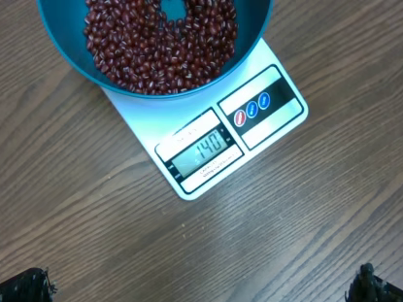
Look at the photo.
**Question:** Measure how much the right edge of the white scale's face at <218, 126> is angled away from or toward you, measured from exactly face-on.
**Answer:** away from me by 7 deg

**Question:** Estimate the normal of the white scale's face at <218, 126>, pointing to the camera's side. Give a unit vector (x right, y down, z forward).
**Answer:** (0.07, -0.03, -1.00)

